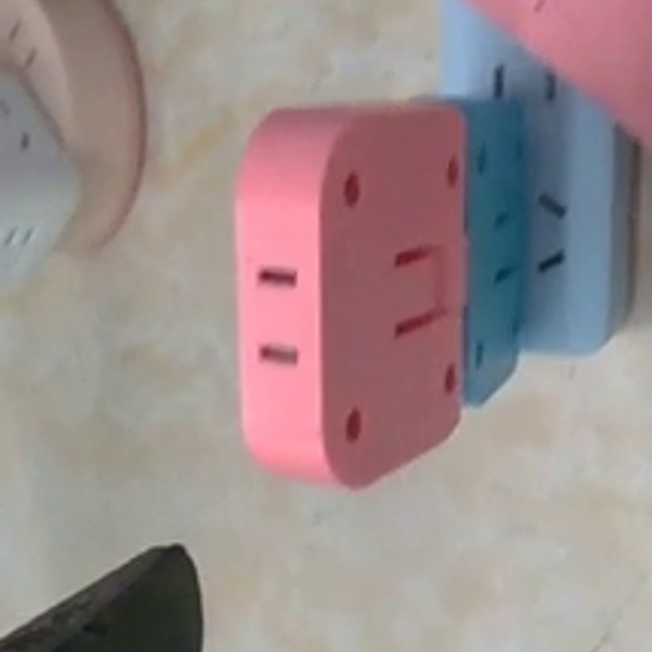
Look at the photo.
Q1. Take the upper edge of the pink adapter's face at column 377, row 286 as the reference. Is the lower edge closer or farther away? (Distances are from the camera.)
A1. Farther away.

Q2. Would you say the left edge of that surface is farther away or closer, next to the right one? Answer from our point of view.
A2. Closer.

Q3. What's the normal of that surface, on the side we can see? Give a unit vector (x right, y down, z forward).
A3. [0.85, 0.11, -0.52]

